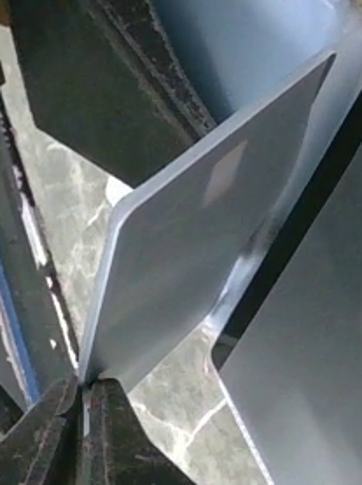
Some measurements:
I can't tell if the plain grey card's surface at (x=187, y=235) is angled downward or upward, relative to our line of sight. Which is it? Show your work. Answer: Normal (right, down, forward): x=0.70, y=0.62, z=-0.35
Result: Down
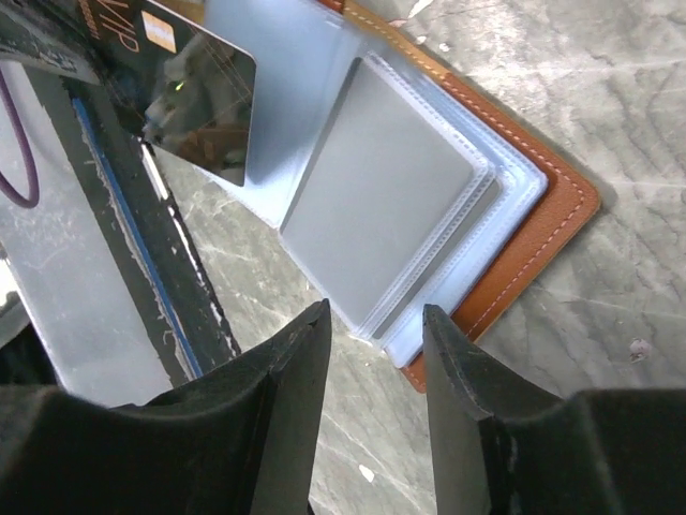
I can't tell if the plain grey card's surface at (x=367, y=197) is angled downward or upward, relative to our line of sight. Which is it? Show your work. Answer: Normal (right, down, forward): x=-0.69, y=0.32, z=-0.65
Result: Down
